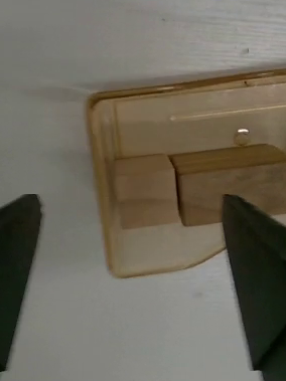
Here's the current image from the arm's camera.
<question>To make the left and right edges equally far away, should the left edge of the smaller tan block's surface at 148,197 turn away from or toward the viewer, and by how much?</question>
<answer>Turn it away from the viewer by 6°</answer>
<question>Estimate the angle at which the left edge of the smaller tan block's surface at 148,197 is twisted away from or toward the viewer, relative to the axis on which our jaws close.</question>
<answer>Toward the viewer by 5°</answer>
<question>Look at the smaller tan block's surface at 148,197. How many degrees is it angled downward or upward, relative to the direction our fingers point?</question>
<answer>Upward by 39°</answer>
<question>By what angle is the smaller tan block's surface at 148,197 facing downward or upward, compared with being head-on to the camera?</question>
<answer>Downward by 18°</answer>
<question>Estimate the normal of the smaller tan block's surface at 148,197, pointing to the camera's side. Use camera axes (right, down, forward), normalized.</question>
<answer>x=0.09, y=0.28, z=-0.95</answer>
